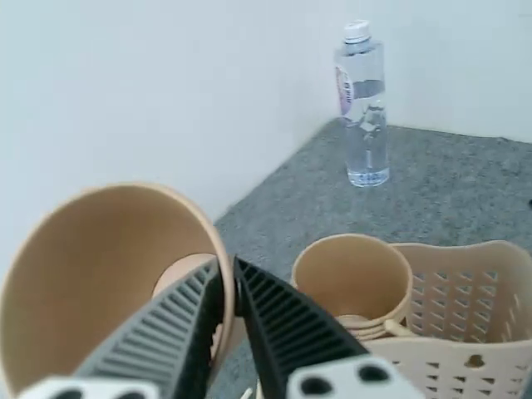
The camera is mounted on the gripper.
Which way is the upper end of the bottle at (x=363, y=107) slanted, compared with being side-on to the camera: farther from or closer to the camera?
Closer
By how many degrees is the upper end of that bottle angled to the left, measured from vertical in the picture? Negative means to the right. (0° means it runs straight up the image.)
4
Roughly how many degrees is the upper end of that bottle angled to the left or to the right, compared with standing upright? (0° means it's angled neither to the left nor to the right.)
2° right
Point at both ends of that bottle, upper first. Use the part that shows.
(x=357, y=20) and (x=369, y=186)
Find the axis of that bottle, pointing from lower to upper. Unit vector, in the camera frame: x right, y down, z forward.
x=-0.22, y=-0.79, z=-0.57
